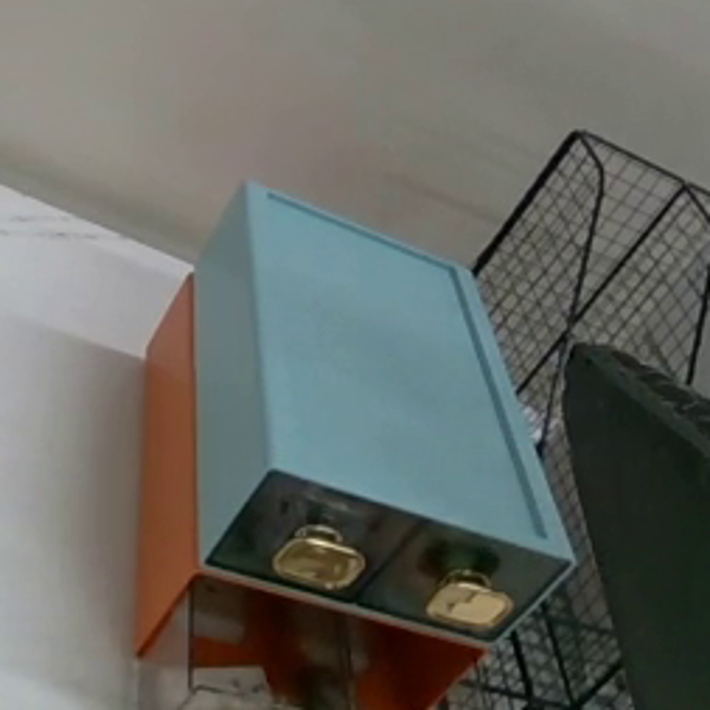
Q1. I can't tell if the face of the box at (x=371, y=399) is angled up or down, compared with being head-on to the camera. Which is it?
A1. Up.

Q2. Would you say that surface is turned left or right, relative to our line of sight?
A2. Right.

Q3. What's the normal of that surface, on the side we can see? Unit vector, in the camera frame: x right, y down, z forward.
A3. [0.50, -0.69, -0.52]

